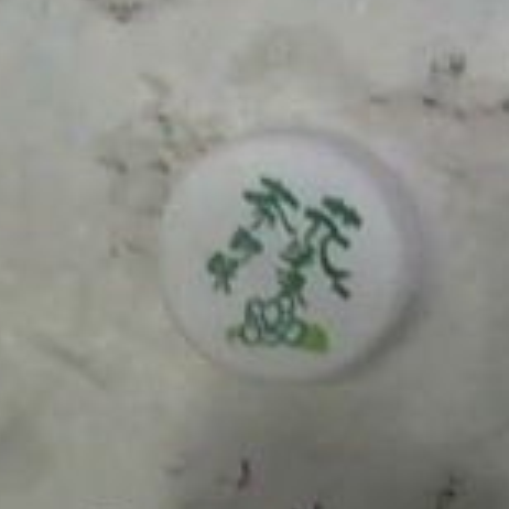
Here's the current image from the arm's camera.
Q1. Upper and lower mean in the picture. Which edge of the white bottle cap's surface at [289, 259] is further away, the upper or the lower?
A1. Lower

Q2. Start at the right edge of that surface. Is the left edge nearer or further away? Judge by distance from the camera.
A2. Further away

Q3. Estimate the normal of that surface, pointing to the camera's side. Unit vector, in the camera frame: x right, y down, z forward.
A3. x=-0.22, y=0.15, z=-0.97

